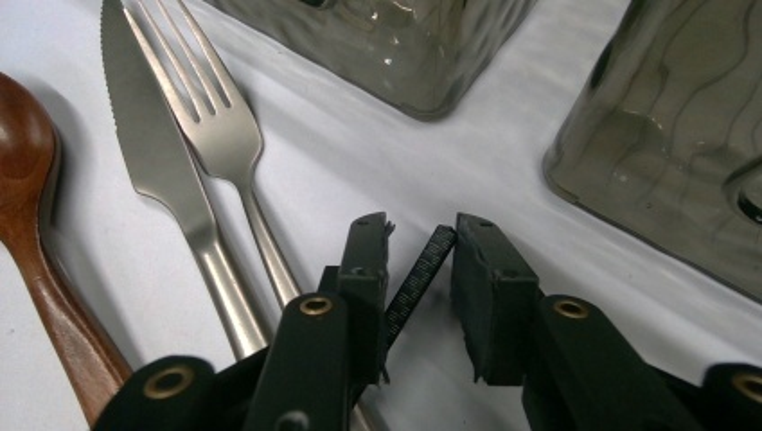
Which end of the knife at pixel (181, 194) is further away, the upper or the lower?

Upper.

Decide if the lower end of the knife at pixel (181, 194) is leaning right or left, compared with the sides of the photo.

Right.

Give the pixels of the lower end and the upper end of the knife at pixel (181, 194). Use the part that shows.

(257, 349) and (87, 3)

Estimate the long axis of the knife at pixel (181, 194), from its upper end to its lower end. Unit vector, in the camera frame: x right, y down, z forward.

(0.54, 0.78, -0.32)

